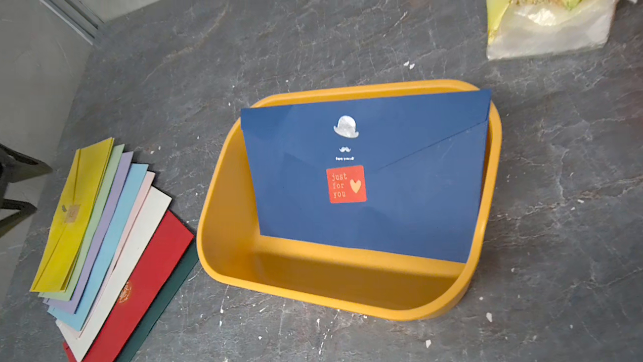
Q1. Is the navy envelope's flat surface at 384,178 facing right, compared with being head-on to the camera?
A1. no

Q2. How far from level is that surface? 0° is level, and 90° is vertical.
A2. 37°

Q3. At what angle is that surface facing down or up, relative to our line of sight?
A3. down by 8°

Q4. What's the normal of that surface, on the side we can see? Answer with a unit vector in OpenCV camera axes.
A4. [-0.56, 0.14, -0.82]

